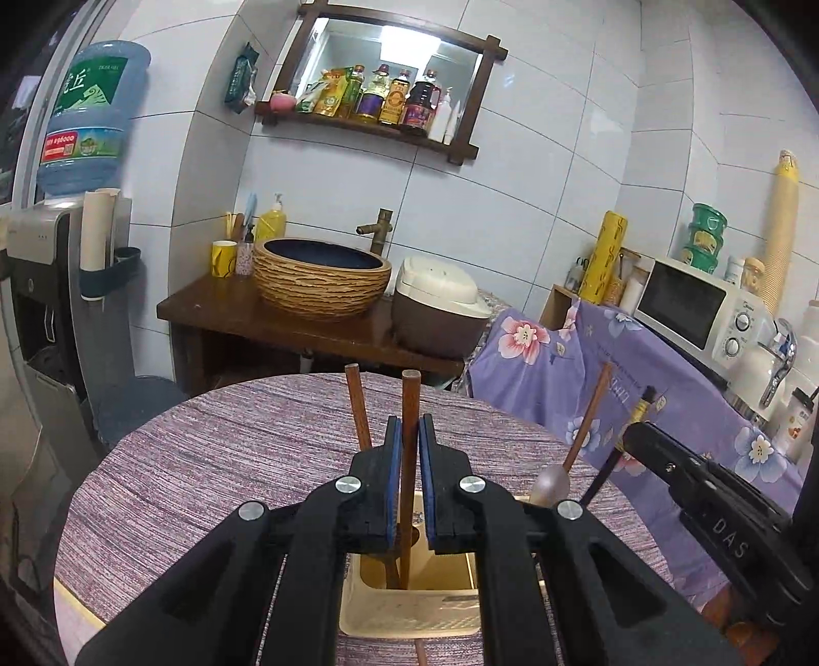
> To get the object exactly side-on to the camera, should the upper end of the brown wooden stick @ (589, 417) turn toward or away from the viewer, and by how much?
Turn it toward the viewer by 4 deg.
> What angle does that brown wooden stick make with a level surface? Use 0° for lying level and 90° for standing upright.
62 deg.
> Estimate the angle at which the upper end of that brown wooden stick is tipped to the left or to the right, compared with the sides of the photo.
Right by 23 deg.
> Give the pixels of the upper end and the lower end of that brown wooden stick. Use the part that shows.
(609, 361) and (564, 471)
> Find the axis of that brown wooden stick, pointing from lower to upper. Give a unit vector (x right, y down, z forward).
x=0.42, y=-0.90, z=0.08
